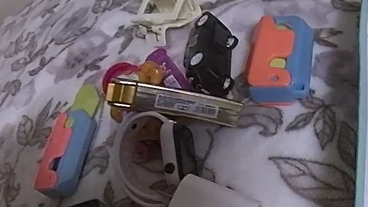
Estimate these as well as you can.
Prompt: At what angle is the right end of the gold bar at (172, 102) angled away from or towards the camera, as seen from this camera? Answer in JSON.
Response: {"direction": "away", "degrees": 3}

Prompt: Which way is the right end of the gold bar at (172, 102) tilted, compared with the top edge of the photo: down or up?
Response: down

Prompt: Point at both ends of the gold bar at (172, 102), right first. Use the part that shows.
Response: (239, 117) and (105, 91)

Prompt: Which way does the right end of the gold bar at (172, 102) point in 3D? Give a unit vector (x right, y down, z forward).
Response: [0.97, 0.22, 0.09]

